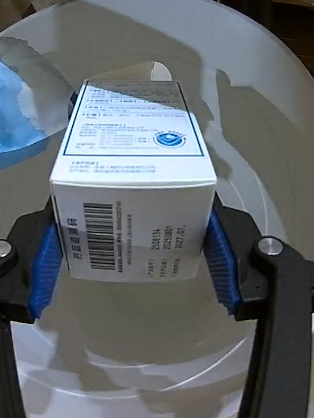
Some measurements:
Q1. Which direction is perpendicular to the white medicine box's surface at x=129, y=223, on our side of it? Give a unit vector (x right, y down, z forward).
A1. x=0.05, y=0.70, z=-0.71

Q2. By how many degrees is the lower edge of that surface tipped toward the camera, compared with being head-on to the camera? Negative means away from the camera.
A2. -47

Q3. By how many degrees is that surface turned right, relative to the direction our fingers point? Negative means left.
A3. 0

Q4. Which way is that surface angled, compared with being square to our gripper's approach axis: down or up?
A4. Down

